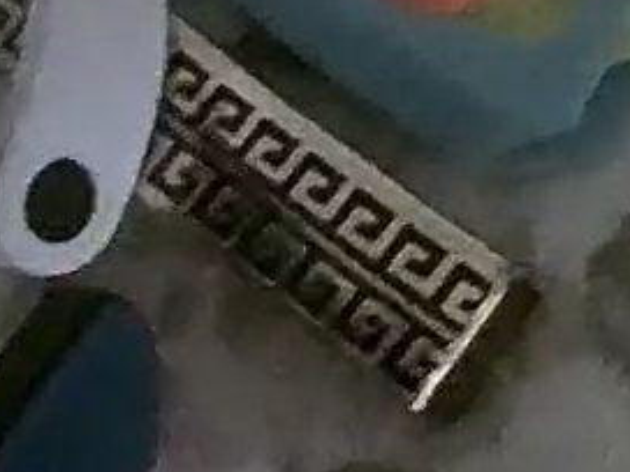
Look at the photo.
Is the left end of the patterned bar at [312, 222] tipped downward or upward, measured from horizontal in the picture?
up

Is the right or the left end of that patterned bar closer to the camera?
the right end

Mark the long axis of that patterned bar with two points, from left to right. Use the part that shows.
[134, 72] and [495, 365]

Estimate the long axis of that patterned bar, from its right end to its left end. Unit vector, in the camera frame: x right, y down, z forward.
x=-0.71, y=-0.57, z=0.41

